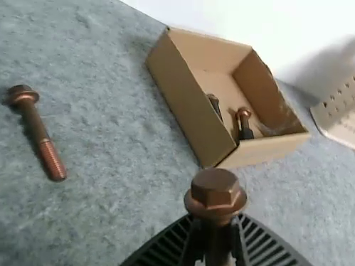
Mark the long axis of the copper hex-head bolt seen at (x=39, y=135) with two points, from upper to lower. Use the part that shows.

(x=17, y=85) and (x=60, y=180)

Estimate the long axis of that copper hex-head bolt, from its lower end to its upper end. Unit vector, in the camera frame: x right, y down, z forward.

(-0.45, -0.81, 0.37)

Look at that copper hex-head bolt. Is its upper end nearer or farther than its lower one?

farther

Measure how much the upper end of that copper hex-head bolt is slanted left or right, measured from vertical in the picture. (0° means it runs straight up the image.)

left by 25°

